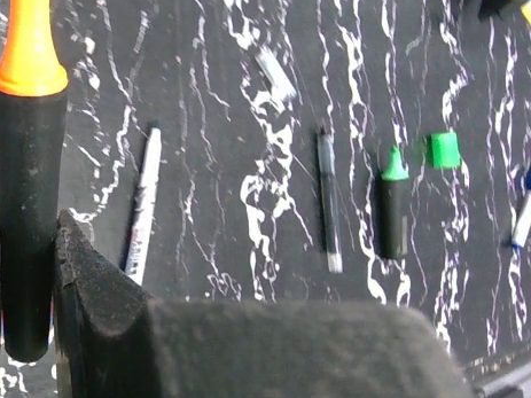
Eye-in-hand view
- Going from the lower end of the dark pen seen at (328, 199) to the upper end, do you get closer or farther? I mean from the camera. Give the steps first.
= Ends: upper (323, 127); lower (333, 272)
Axis, lower to upper (right, down, forward): x=-0.05, y=-0.98, z=-0.19
Result: closer
